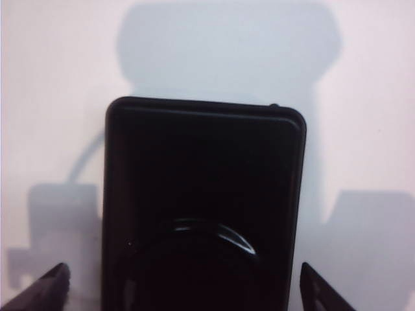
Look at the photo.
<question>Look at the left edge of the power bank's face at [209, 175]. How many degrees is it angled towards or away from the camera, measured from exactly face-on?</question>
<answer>away by 3 degrees</answer>
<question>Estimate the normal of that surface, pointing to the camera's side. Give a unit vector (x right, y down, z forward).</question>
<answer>x=-0.07, y=0.06, z=-1.00</answer>
